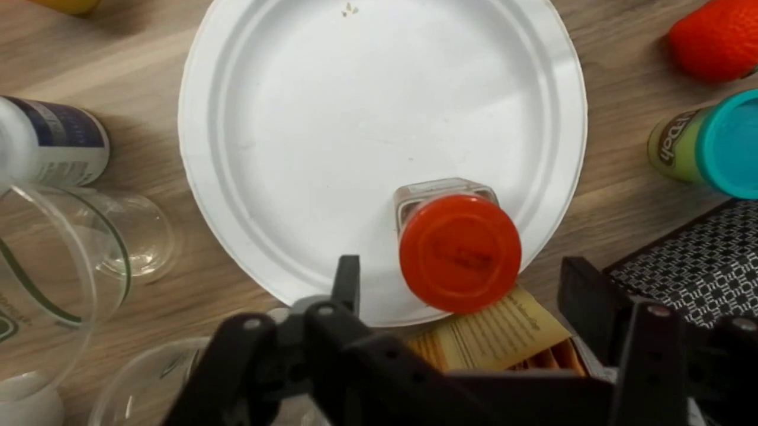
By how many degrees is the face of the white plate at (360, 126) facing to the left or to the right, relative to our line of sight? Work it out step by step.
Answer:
Normal (right, down, forward): x=0.00, y=0.14, z=-0.99
Result: left by 2 degrees
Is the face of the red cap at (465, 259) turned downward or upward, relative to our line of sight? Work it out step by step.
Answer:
Normal (right, down, forward): x=-0.03, y=0.19, z=-0.98
Result: down
